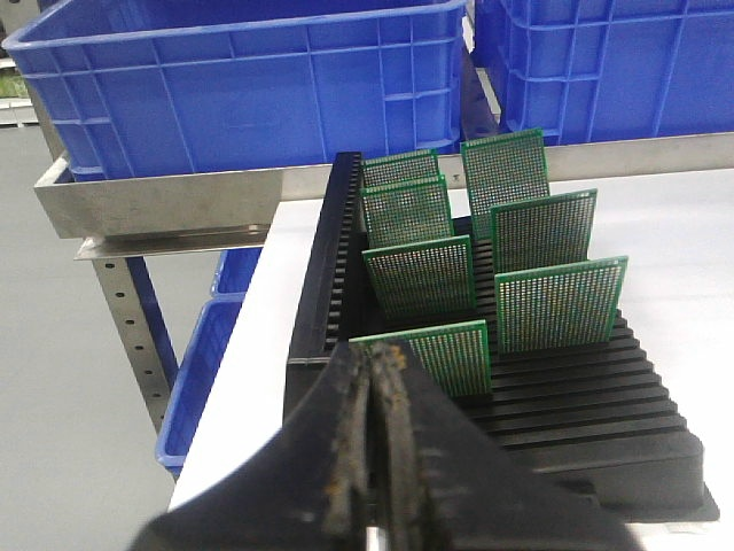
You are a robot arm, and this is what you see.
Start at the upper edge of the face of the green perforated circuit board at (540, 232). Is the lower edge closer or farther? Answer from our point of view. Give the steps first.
Normal (right, down, forward): (0.12, 0.79, -0.60)
Result: farther
